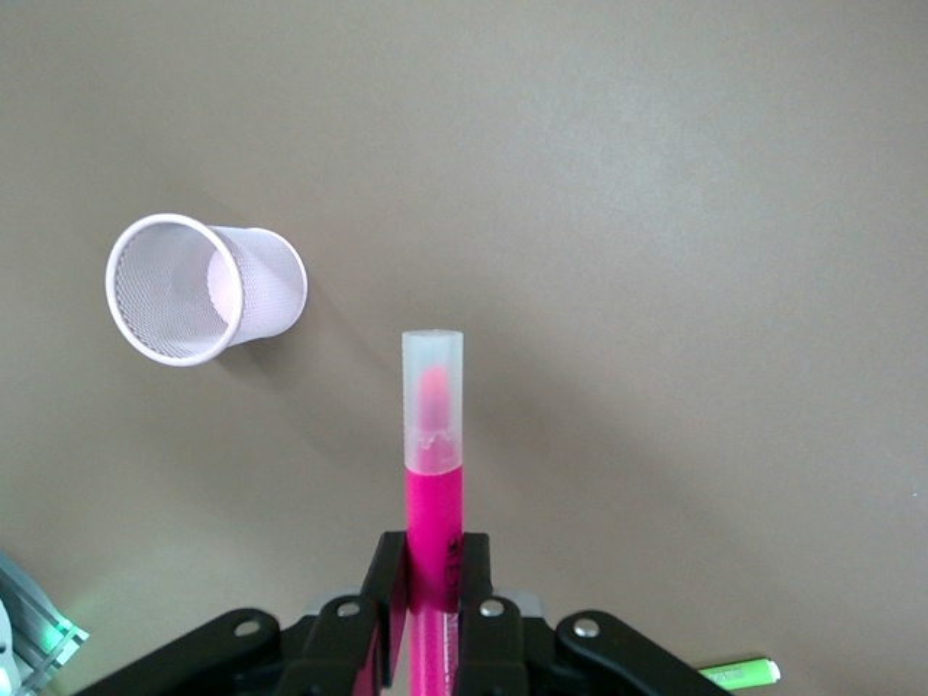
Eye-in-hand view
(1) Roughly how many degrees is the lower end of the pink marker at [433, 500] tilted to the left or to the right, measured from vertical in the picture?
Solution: 0°
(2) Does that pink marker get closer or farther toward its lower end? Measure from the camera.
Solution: farther
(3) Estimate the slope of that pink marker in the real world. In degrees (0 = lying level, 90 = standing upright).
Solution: 3°
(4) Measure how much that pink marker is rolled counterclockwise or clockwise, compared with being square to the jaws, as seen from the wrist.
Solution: 1° clockwise
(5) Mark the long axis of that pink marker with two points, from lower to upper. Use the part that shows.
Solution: [435, 695] and [432, 331]
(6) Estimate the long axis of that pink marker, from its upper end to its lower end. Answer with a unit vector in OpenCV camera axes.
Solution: x=0.00, y=0.99, z=0.12
